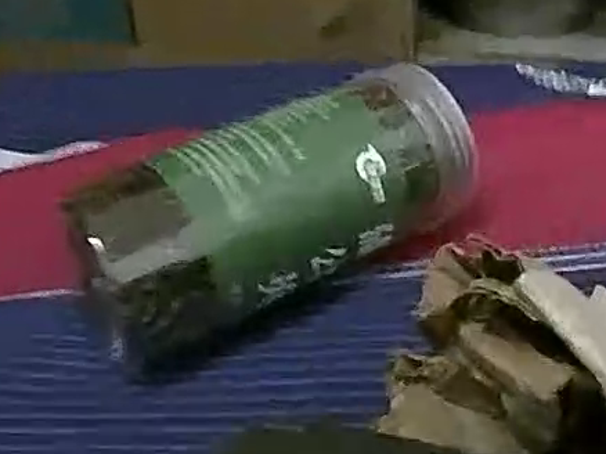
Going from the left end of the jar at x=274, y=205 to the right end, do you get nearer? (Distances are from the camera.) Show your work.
Ends: right x=463, y=115; left x=87, y=299
Axis, left to right (right, down, forward): [0.80, -0.41, 0.44]
Result: nope
